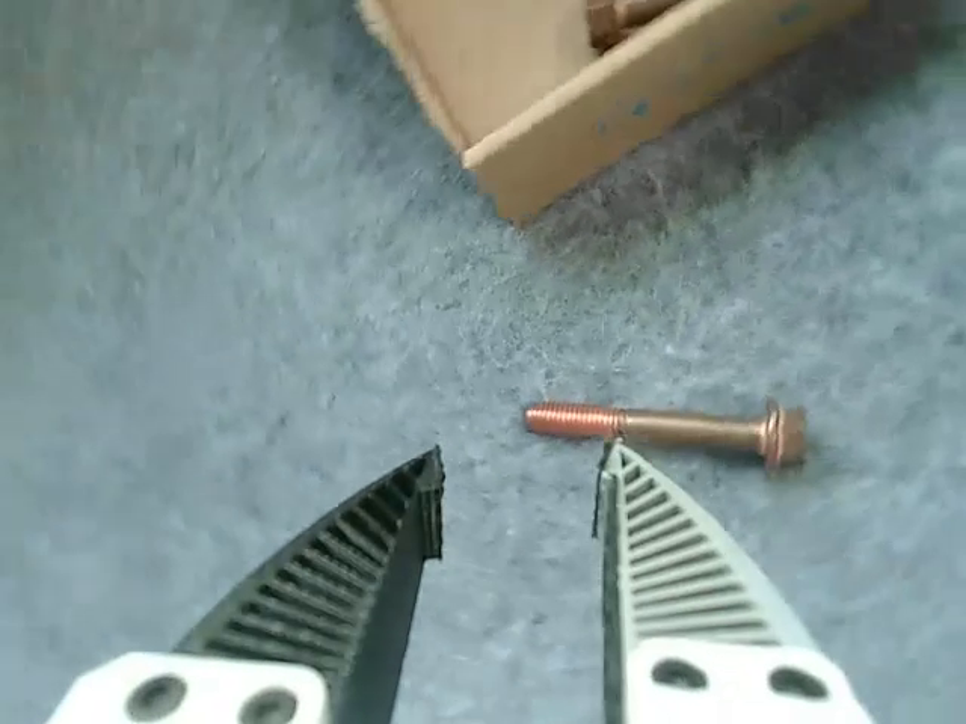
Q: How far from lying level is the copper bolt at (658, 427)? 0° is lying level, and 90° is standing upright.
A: 3 degrees
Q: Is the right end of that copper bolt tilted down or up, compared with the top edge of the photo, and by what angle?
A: 5 degrees down
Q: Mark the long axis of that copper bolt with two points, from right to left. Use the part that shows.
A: (805, 440) and (525, 415)
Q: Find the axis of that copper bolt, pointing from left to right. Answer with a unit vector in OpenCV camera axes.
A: (0.93, 0.05, -0.37)
